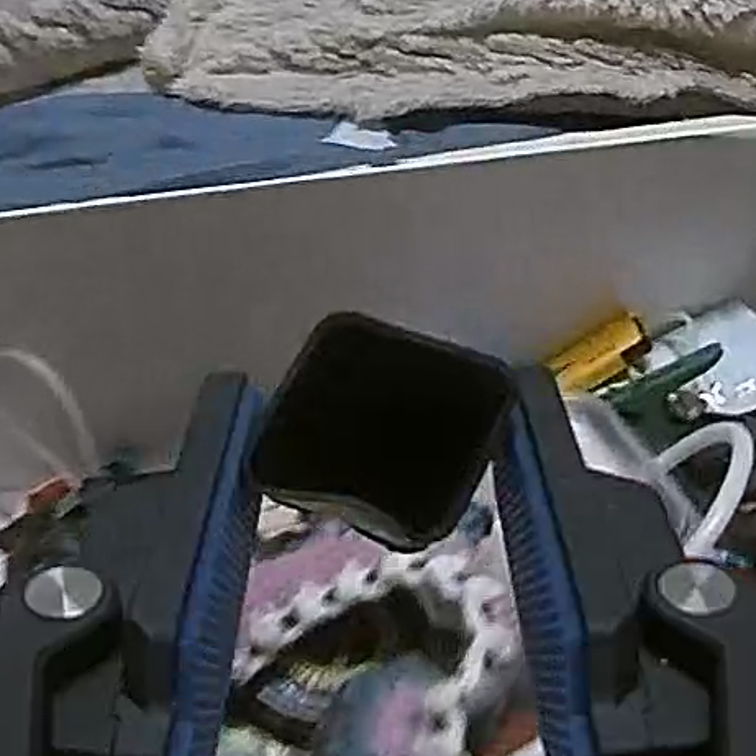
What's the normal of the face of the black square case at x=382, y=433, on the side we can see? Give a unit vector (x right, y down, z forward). x=-0.06, y=0.19, z=-0.98
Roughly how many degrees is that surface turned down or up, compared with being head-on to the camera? down by 14°
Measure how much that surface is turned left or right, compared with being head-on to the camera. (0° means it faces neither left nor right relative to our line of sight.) left by 3°
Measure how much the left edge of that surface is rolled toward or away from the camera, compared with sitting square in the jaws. away from the camera by 5°
